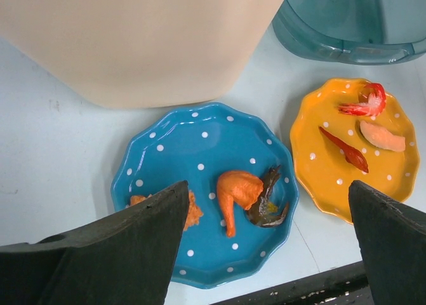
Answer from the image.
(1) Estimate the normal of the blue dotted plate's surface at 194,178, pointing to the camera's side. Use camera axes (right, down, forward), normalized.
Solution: [0.07, -0.15, -0.99]
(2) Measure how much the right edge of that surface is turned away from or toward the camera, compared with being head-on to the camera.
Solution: 0°
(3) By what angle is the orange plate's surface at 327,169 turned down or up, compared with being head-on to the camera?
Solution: 6° up
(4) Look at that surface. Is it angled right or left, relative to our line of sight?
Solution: right
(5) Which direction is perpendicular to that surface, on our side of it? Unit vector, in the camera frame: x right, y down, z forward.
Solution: [0.07, -0.14, -0.99]
